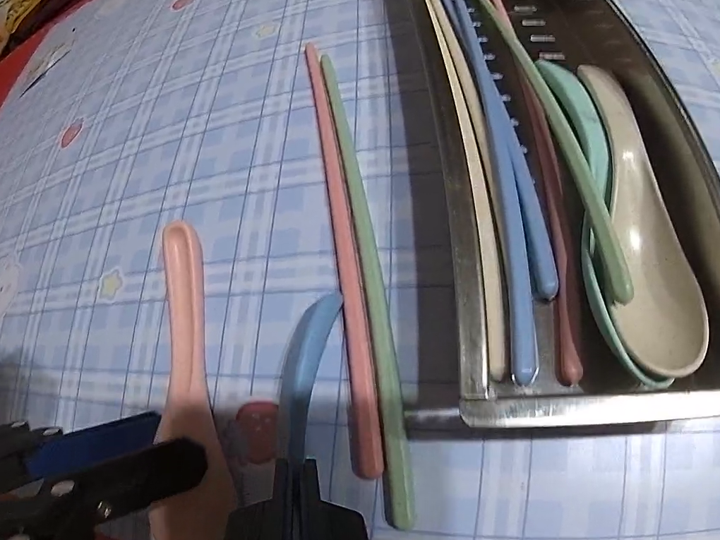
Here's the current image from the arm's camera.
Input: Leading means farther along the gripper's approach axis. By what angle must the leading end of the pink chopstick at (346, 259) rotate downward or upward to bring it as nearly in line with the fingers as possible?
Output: turn it down by 60 degrees
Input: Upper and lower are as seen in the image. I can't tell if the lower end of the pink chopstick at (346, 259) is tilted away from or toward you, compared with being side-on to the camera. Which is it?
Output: toward
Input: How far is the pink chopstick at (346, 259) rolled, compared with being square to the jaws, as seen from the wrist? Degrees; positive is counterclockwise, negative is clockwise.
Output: 5
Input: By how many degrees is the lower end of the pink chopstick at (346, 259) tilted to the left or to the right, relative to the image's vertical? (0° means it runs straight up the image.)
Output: right by 8 degrees
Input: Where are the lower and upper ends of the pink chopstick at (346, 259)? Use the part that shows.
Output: (370, 479) and (310, 43)
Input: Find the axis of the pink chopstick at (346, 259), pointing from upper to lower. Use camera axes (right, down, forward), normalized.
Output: x=0.12, y=0.89, z=-0.44
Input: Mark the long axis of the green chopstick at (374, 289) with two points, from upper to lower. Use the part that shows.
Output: (324, 54) and (404, 529)
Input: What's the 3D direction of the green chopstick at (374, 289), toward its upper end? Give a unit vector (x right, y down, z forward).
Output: x=-0.14, y=-0.88, z=0.45
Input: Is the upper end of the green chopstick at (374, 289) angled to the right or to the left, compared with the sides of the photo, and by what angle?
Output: left by 10 degrees
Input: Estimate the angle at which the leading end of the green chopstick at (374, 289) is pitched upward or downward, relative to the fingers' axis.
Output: up by 59 degrees
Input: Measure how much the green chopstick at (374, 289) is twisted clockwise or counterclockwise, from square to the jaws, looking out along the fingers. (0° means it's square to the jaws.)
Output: CCW by 6 degrees
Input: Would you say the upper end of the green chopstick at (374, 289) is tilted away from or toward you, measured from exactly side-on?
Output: away
